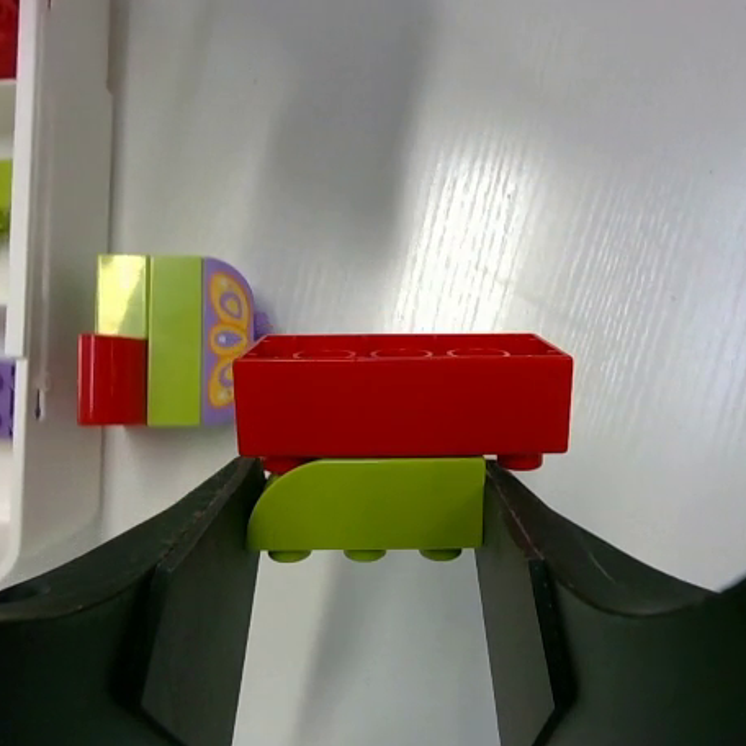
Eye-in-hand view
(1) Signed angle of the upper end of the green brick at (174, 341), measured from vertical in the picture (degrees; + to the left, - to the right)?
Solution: -1
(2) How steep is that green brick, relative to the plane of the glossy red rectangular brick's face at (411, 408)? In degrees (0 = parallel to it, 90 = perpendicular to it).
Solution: 14 deg.
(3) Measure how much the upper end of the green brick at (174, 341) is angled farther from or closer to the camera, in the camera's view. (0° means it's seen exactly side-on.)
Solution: 8 deg farther.
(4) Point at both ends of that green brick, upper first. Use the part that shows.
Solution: (176, 255) and (172, 426)
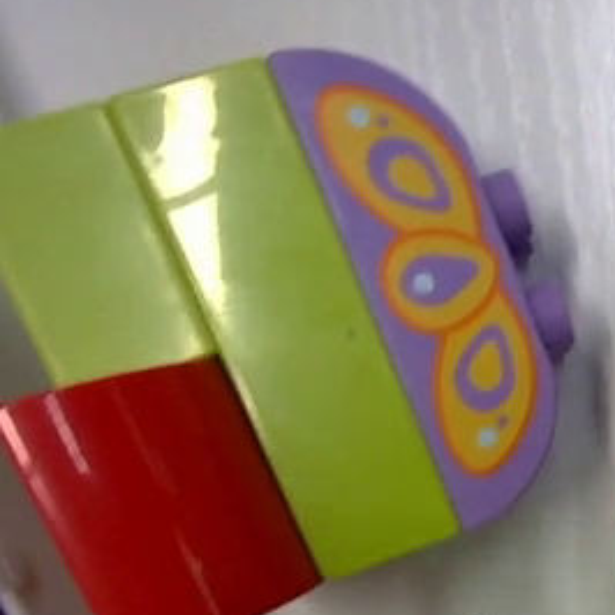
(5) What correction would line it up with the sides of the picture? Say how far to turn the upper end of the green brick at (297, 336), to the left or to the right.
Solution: Turn it 23 deg right.
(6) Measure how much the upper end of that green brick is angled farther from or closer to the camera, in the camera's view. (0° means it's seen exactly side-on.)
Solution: 9 deg farther.
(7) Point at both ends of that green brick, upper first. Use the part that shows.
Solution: (186, 73) and (389, 558)
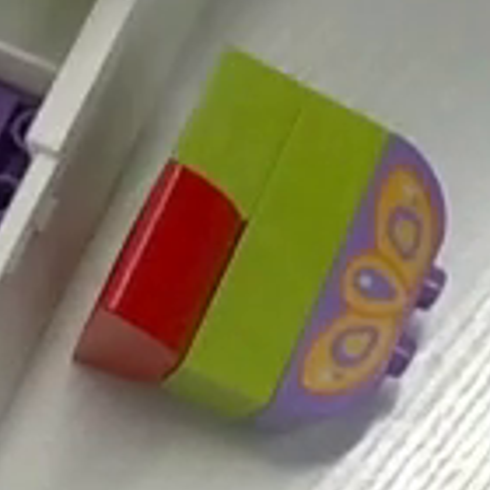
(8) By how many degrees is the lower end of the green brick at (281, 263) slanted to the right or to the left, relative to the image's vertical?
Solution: 25 deg left.
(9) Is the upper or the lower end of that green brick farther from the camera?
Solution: Upper.
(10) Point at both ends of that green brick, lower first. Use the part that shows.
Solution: (212, 411) and (353, 111)
